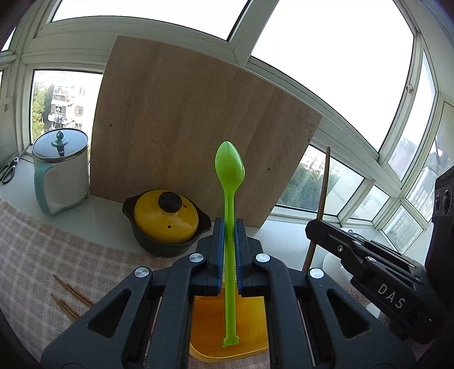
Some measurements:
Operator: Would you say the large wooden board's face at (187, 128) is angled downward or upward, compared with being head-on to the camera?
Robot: Down.
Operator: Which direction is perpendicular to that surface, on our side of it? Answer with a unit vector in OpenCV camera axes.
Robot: [0.22, 0.52, -0.83]
